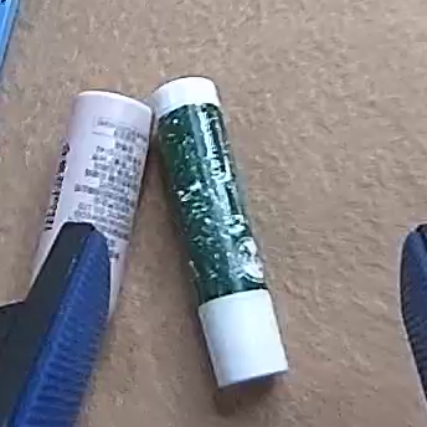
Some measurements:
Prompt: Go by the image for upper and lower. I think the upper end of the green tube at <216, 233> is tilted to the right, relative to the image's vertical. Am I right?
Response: no

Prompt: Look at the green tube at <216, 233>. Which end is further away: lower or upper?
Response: the upper end

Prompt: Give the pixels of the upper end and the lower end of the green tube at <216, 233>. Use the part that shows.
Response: <177, 79> and <257, 386>

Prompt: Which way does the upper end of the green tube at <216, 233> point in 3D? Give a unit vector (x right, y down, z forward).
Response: (-0.24, -0.93, 0.27)

